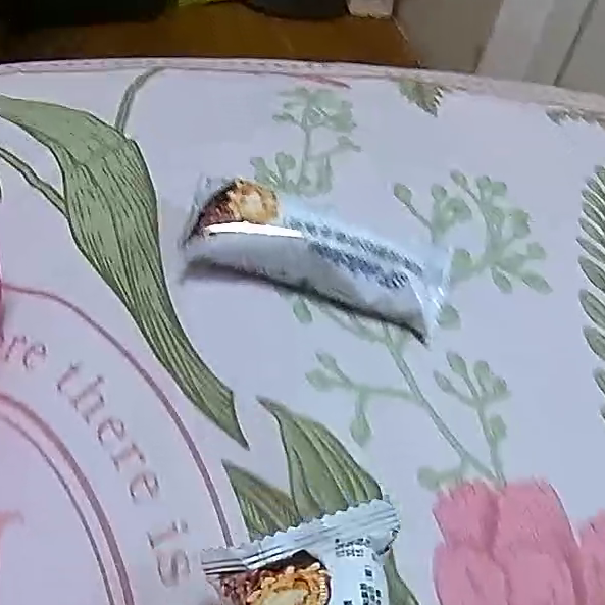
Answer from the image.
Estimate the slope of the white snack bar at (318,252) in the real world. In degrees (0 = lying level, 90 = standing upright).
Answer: 13 degrees
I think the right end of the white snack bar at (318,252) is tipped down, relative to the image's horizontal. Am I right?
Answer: Yes
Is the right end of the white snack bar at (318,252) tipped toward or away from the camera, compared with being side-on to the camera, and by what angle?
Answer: Away by 8 degrees
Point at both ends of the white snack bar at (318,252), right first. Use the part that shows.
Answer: (442,304) and (192,206)
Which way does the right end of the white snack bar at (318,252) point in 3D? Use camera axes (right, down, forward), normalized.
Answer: [0.92, 0.36, 0.14]
